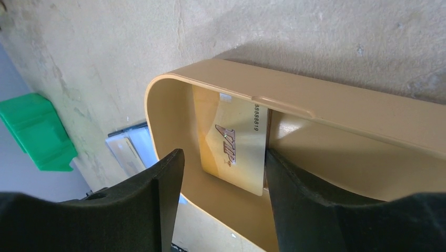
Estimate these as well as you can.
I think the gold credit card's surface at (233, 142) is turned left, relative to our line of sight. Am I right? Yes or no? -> yes
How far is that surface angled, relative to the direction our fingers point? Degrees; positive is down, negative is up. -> -16
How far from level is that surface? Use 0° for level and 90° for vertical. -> 3 degrees
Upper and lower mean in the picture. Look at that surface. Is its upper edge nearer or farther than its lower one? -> nearer
